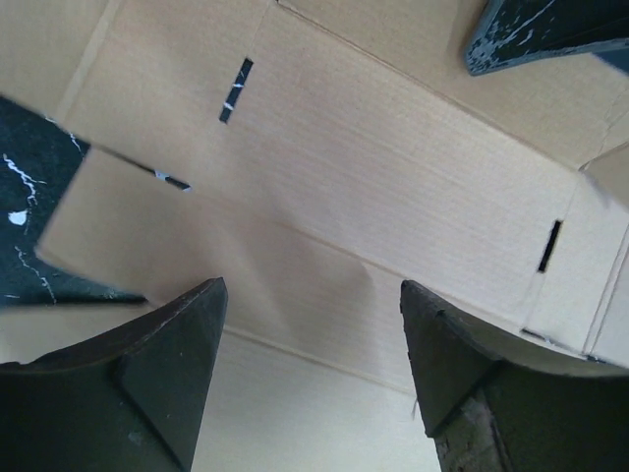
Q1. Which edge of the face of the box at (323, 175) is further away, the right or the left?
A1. The right edge.

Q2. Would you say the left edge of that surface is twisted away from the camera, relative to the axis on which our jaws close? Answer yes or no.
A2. No.

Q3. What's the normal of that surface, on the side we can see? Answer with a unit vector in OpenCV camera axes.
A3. [0.26, 0.00, -0.97]

